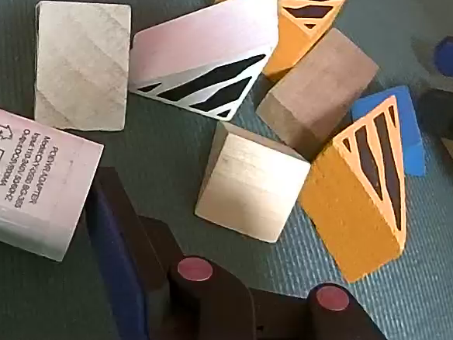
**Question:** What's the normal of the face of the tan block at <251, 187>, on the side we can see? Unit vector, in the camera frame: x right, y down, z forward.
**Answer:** (0.09, 0.21, -0.97)

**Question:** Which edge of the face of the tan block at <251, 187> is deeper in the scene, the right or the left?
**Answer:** The right edge.

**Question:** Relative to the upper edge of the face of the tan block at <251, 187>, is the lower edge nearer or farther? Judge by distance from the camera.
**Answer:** Farther.

